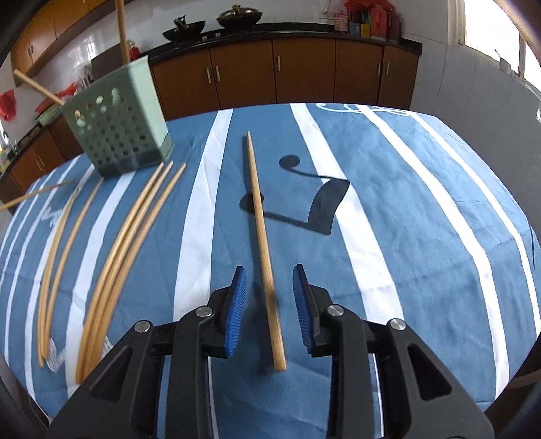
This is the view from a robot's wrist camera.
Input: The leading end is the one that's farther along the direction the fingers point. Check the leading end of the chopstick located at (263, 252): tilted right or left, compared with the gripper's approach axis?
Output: Left.
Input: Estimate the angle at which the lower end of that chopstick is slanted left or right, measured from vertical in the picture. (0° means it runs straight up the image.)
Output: Right by 8°.
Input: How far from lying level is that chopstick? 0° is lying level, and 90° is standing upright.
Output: 0°.
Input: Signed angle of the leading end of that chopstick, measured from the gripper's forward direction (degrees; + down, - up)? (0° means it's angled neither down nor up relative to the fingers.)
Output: -36
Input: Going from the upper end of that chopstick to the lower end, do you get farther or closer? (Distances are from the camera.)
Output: Closer.
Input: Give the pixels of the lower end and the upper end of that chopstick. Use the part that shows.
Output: (281, 371) and (248, 131)
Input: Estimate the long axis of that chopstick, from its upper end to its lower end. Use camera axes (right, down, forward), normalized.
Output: (0.13, 0.77, -0.62)
